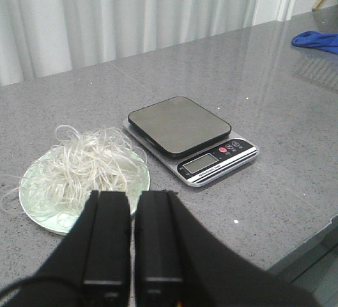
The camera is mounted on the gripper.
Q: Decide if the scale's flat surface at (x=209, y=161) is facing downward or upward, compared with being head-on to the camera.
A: up
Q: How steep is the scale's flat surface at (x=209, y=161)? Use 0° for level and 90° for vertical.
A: 7 degrees
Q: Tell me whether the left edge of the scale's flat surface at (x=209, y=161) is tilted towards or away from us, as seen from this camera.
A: towards
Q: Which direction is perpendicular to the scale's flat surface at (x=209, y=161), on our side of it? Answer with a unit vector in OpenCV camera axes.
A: (0.14, -0.72, -0.68)
